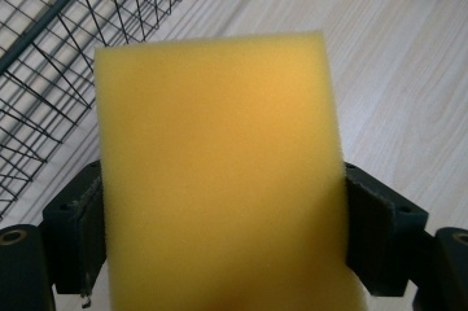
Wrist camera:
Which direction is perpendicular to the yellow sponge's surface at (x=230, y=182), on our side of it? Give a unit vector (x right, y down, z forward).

x=0.16, y=-0.05, z=-0.99

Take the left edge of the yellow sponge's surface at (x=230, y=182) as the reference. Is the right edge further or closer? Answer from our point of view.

Further.

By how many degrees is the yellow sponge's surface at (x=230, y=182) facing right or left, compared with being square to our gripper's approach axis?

1 deg right.

